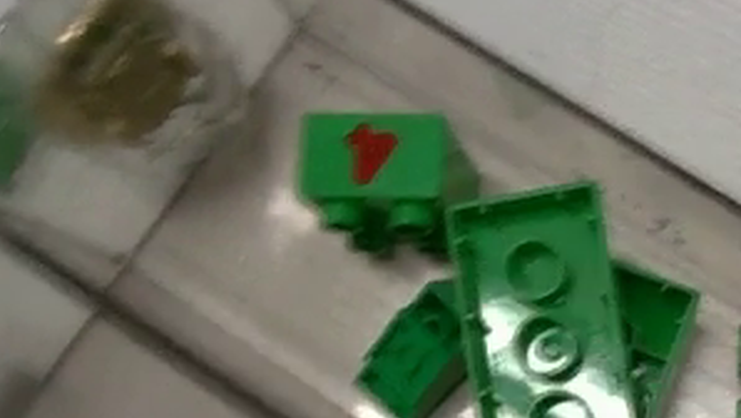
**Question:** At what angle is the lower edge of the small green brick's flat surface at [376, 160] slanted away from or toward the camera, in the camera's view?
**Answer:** 23° toward.

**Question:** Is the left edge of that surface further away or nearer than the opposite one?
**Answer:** Further away.

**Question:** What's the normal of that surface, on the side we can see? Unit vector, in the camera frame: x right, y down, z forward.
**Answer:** [-0.33, -0.33, -0.89]

